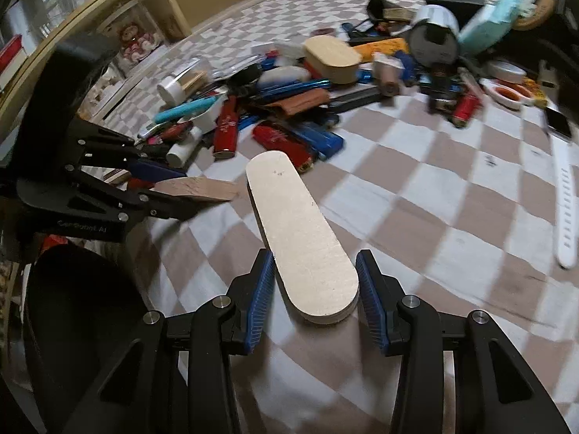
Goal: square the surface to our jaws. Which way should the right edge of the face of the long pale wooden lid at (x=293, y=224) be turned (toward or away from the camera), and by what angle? turn it away from the camera by 9°
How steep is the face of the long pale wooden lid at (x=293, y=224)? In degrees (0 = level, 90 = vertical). 8°
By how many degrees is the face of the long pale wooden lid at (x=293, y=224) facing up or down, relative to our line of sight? up by 39°
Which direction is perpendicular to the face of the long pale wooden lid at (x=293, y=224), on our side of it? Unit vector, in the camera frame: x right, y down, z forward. [-0.23, -0.64, -0.73]
